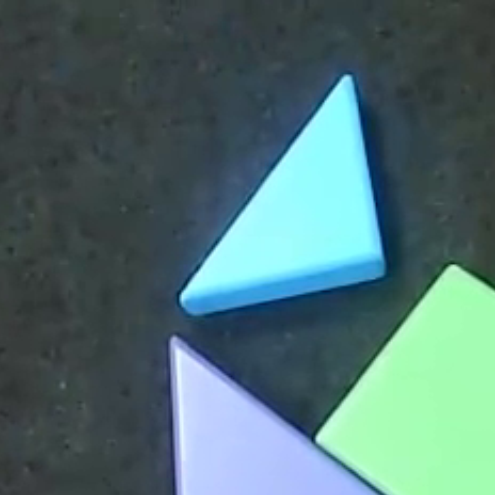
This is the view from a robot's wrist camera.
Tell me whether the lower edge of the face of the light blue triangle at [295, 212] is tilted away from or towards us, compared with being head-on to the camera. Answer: towards
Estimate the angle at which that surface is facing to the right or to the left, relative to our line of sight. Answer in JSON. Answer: {"direction": "left", "degrees": 13}
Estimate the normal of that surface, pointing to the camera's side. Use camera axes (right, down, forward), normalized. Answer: (-0.24, -0.45, -0.86)
